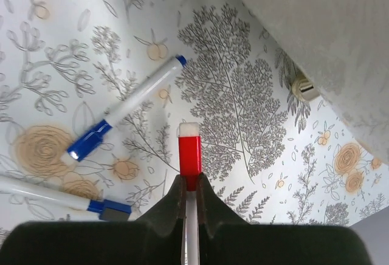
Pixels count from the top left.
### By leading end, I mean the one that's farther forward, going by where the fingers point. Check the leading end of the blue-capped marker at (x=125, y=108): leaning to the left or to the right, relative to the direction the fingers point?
To the right.

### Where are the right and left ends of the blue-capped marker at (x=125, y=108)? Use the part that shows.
(x=183, y=57) and (x=64, y=162)

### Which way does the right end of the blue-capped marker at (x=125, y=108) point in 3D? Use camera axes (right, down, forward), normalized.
(0.71, -0.68, 0.20)

